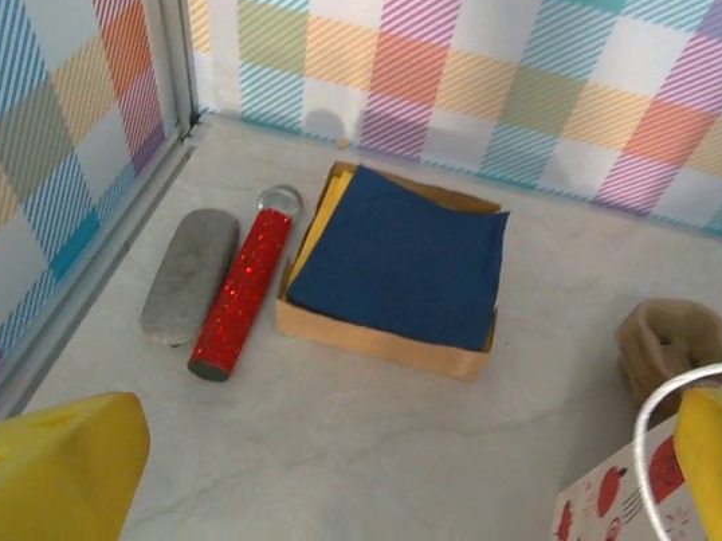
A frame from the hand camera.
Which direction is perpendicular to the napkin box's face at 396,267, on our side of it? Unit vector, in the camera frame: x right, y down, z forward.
[0.11, -0.58, -0.80]
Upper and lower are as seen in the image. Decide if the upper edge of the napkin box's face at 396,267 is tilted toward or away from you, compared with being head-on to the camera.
Away from me.
